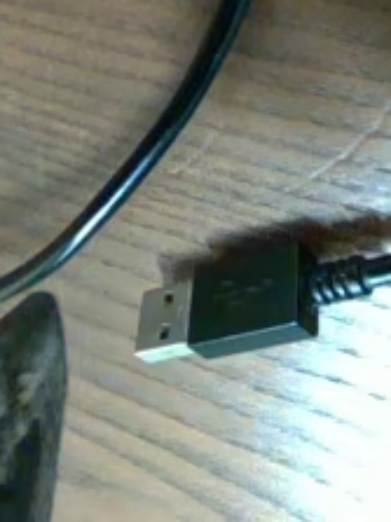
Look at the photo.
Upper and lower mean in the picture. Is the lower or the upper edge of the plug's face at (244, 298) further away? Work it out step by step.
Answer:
Normal (right, down, forward): x=-0.55, y=-0.41, z=-0.73
Result: the upper edge
